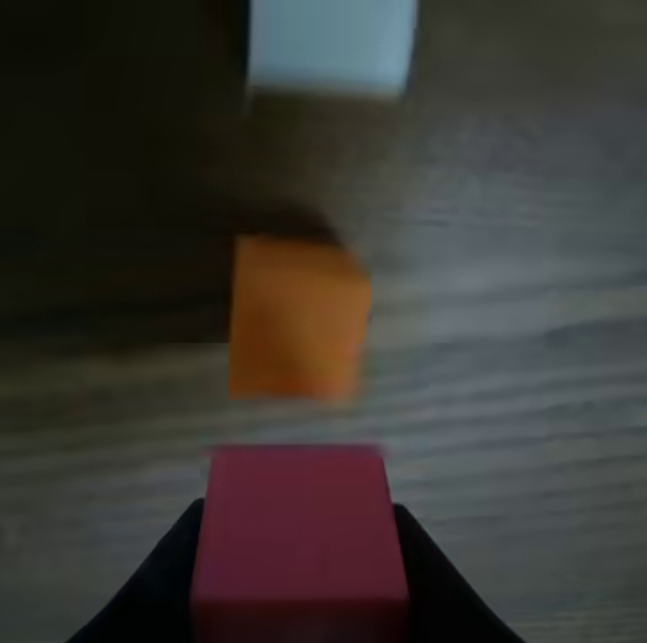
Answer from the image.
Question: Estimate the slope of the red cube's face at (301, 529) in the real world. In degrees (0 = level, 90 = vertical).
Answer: 82 deg

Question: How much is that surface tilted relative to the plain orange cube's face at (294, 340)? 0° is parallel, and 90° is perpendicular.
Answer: 78 deg

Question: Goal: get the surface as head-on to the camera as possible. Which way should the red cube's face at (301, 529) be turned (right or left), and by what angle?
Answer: turn it 2 deg left

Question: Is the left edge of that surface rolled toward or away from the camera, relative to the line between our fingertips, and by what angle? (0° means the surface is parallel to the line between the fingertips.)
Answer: 3 deg toward the camera

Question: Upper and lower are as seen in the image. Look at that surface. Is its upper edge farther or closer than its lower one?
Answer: farther

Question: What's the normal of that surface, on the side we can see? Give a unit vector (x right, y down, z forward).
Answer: [0.05, -0.86, -0.51]

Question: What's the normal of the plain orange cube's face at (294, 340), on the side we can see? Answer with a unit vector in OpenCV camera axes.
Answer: [0.10, 0.33, -0.94]

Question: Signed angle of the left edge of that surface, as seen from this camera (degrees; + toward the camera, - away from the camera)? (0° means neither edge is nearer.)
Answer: 3

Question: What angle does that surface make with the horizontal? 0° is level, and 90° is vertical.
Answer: 4 deg

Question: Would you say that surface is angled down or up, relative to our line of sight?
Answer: down

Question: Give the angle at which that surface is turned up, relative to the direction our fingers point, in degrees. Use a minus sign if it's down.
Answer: 7

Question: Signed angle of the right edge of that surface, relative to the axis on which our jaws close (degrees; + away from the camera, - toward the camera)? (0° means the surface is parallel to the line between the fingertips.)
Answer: 8

